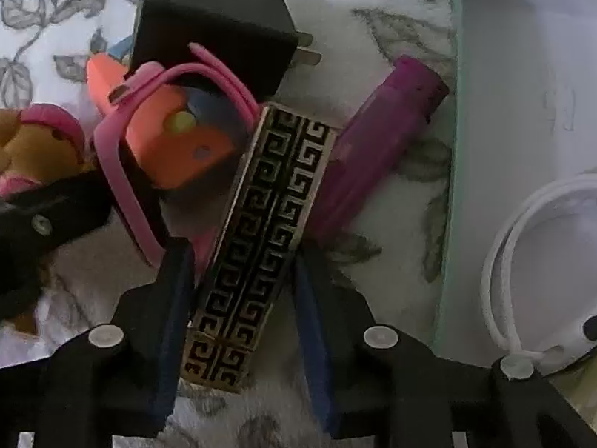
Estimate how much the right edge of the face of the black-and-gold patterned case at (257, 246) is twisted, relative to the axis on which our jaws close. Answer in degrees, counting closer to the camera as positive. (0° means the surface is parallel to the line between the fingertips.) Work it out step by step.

Normal (right, down, forward): [0.17, 0.25, -0.95]
Line between the fingertips: [0.99, -0.01, 0.14]
Result: -2

